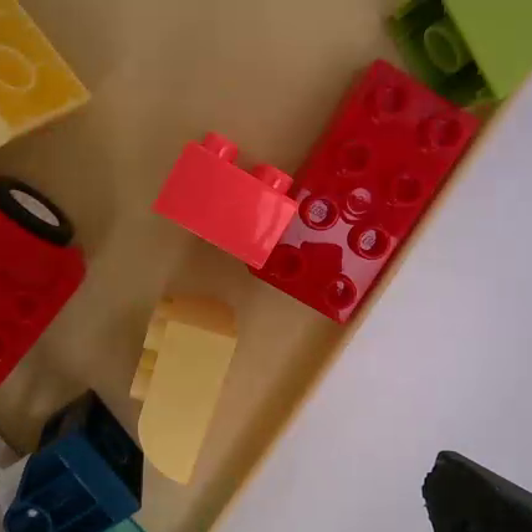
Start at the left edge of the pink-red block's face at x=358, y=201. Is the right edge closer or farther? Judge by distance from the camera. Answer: Farther.
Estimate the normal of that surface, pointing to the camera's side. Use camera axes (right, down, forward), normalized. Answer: x=0.12, y=0.20, z=-0.97
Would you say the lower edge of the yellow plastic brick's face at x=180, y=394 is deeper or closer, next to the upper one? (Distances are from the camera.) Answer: Deeper.
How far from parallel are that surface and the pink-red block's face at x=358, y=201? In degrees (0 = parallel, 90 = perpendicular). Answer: 2 deg.
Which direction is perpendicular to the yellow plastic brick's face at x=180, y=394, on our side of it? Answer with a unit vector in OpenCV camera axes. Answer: x=0.11, y=0.18, z=-0.98
